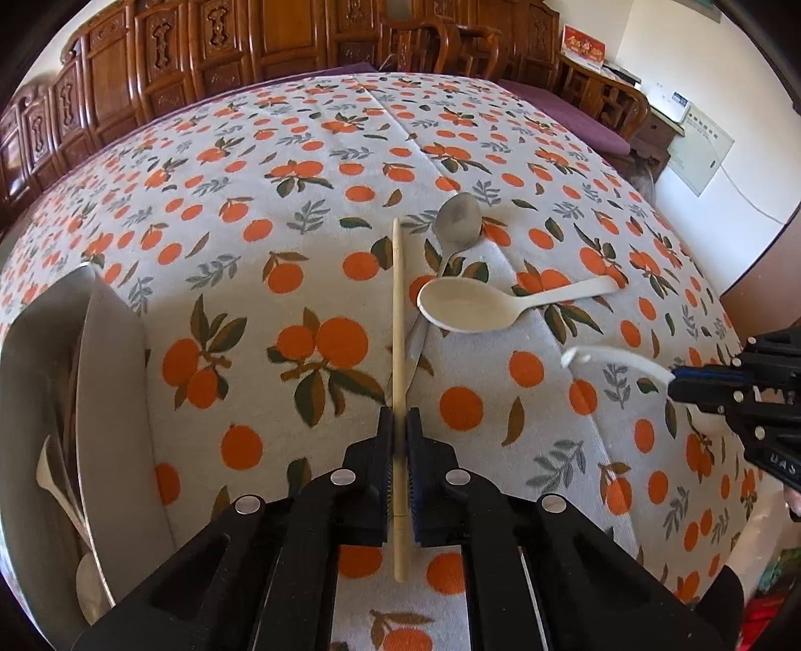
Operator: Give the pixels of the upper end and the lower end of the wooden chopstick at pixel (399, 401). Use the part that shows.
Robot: (398, 218) and (401, 582)
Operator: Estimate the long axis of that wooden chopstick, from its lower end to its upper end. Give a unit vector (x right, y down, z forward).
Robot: (-0.01, -0.87, 0.50)
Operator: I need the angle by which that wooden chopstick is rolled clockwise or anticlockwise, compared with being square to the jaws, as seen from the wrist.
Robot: Anticlockwise by 1 deg.
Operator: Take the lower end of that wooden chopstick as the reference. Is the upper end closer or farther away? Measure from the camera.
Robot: Farther away.
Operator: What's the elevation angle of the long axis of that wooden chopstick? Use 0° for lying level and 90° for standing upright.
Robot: 1 deg.
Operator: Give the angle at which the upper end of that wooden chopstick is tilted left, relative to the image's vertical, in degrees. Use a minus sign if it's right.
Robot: 1
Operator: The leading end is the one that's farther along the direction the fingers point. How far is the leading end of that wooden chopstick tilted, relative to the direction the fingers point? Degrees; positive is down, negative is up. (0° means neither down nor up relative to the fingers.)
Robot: -48
